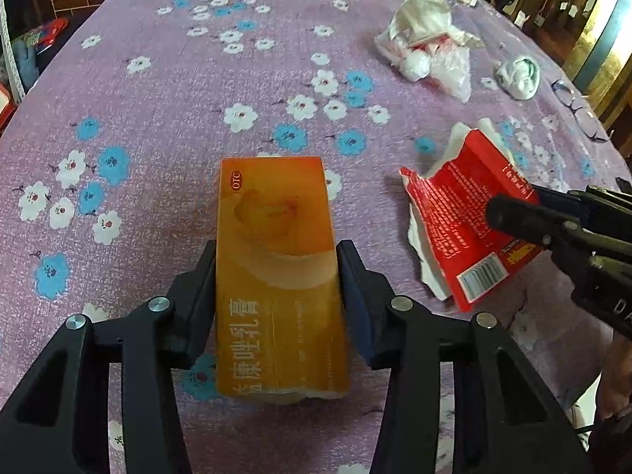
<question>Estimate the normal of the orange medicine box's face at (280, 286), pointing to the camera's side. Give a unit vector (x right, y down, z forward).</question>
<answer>(0.19, -0.42, -0.89)</answer>
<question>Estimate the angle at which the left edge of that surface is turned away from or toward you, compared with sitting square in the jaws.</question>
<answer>4 degrees toward</answer>
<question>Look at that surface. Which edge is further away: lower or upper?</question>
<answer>upper</answer>
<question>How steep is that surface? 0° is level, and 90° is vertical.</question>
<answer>2 degrees</answer>
